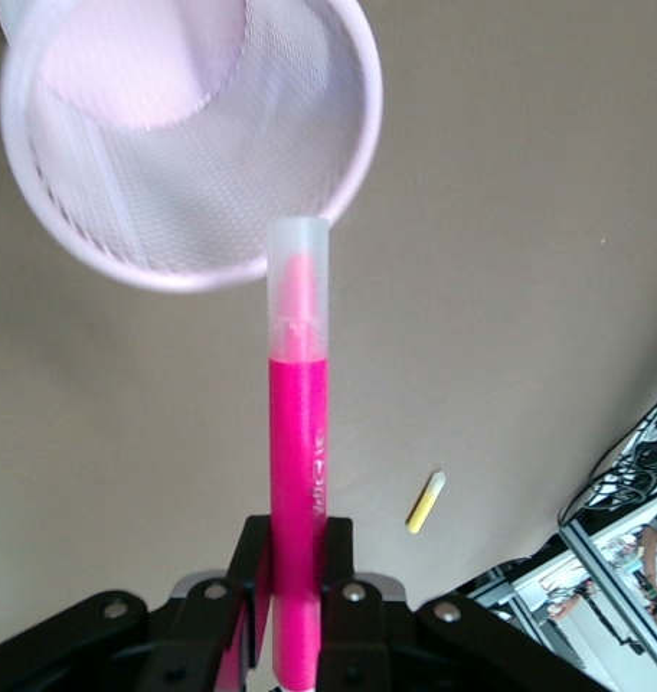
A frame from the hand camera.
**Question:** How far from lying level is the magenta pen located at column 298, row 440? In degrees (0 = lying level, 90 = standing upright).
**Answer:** 39°

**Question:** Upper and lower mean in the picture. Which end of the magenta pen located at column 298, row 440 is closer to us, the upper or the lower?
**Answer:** upper

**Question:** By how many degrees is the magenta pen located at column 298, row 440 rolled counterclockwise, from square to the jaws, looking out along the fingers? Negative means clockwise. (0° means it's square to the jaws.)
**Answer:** -1

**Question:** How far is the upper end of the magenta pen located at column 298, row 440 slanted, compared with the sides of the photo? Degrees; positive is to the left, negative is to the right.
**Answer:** 0

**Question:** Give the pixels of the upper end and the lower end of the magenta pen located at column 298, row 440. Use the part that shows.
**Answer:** column 299, row 218 and column 298, row 691

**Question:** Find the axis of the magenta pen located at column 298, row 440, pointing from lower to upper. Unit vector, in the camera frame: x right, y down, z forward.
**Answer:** (0.01, -1.00, -0.08)

